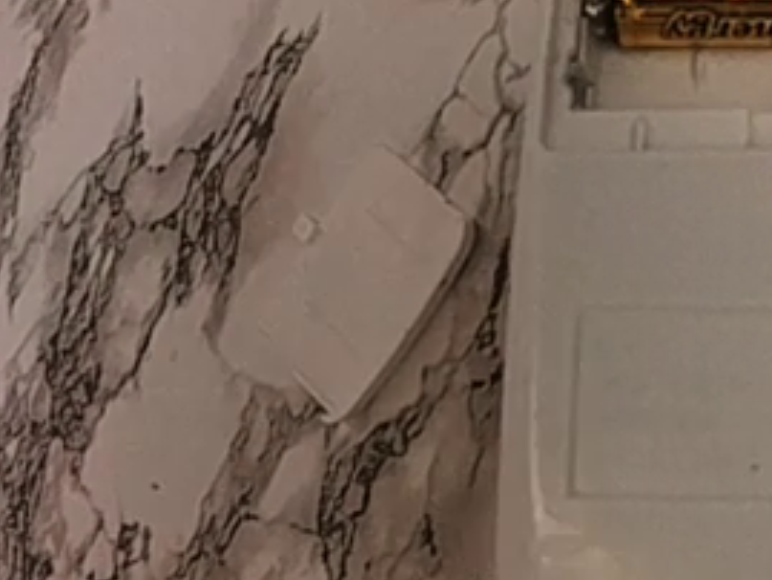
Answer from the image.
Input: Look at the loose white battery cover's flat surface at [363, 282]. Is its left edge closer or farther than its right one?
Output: Farther
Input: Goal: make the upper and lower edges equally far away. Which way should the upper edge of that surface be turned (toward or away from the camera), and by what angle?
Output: Turn it toward the camera by 8°
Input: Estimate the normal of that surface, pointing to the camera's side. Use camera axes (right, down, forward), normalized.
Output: x=-0.55, y=-0.11, z=-0.83
